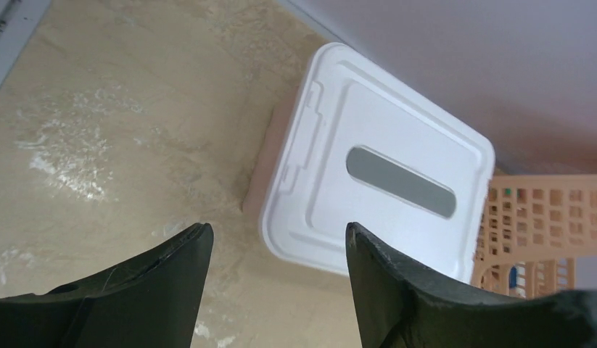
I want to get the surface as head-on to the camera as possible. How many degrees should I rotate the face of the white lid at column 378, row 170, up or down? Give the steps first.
Normal (right, down, forward): x=0.47, y=-0.02, z=-0.89
Result: Turn it down by 2 degrees
